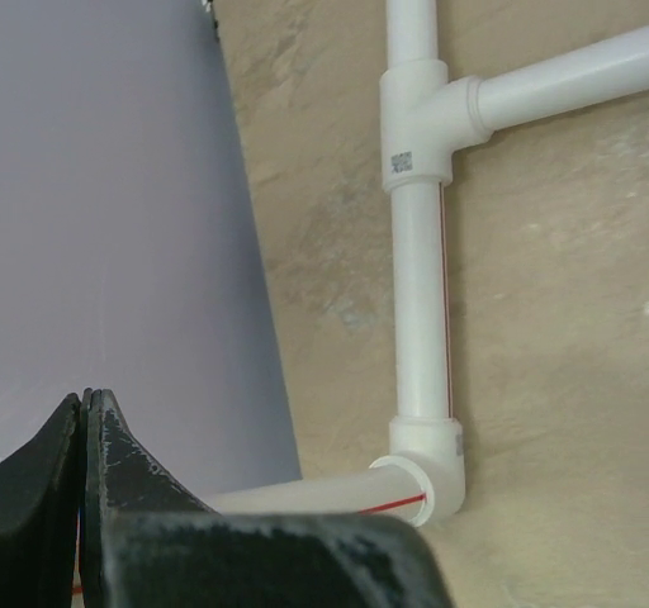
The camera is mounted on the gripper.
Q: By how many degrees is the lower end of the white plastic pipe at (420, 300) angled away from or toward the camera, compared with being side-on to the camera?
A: 6° toward the camera
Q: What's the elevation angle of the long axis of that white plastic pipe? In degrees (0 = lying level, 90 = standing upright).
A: 2°
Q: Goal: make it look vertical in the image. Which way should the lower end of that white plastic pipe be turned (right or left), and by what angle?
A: turn it 1° left
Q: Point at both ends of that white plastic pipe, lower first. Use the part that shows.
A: (422, 417) and (416, 182)
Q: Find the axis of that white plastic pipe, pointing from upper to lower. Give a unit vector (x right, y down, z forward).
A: [0.01, 1.00, -0.09]
